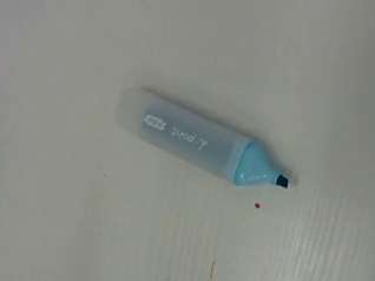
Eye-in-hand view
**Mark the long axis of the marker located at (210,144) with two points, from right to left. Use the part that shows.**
(290,182) and (120,103)

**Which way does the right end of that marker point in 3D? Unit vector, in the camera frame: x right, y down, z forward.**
(0.76, 0.33, -0.56)

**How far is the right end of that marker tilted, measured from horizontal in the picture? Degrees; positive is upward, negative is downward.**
-25

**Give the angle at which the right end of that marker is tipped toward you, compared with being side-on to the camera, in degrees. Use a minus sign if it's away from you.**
33

